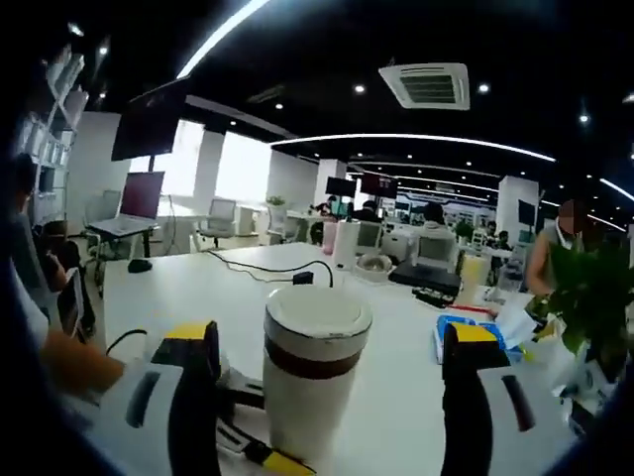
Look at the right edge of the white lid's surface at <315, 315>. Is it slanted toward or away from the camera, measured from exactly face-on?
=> away
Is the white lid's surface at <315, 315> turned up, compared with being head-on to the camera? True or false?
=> true
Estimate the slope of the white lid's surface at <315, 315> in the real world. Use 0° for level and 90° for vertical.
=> 6°
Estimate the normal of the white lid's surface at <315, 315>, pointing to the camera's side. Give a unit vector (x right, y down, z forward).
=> (0.14, -0.95, -0.27)
